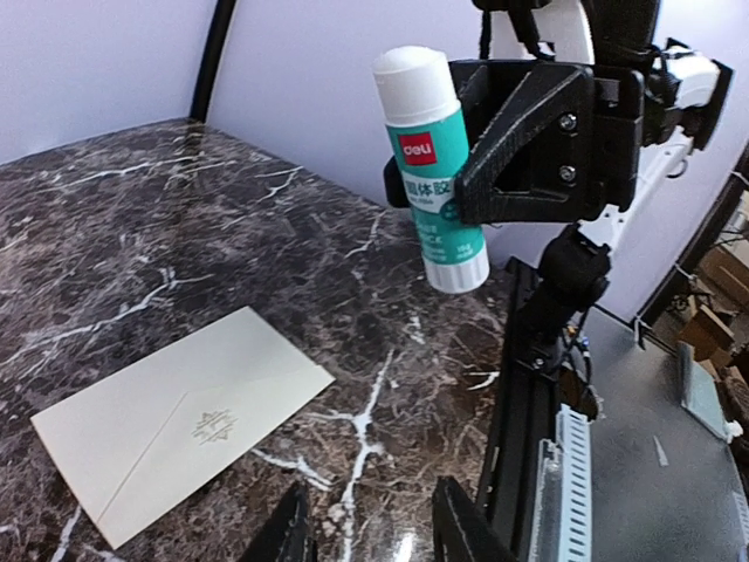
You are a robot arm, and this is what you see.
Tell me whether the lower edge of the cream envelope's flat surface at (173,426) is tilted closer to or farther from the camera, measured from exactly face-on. closer to the camera
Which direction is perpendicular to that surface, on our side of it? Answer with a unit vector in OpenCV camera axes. x=0.33, y=-0.77, z=-0.55
